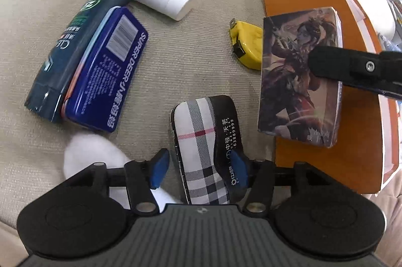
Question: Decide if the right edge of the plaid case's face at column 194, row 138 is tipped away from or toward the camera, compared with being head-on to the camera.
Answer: Away.

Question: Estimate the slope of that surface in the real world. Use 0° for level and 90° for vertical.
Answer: 10 degrees.

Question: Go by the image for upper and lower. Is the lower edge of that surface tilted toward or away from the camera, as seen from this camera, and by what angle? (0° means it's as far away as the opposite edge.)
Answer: 0 degrees.

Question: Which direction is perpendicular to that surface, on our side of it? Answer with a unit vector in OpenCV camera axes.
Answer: (0.31, -0.02, -0.95)

